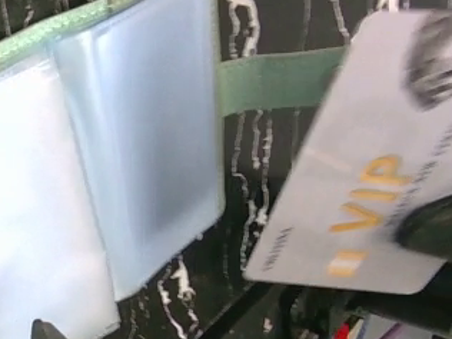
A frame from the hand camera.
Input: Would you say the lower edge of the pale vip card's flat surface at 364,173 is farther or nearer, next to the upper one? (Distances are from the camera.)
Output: Farther.
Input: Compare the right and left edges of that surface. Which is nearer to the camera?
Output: The left edge.
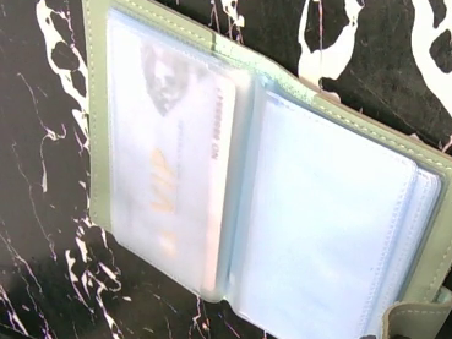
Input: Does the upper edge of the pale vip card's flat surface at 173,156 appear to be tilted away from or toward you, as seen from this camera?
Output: Toward me.
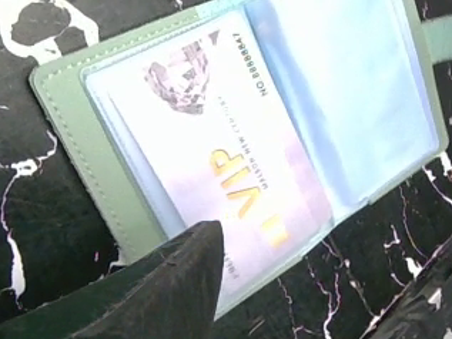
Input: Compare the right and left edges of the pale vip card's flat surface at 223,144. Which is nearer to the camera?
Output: The left edge.
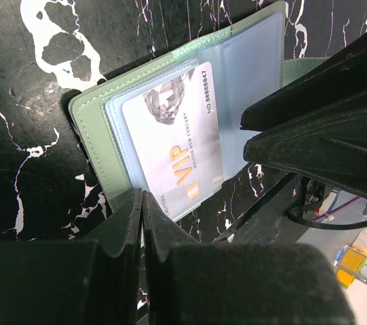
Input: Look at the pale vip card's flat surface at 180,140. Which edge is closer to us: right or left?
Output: The left edge.
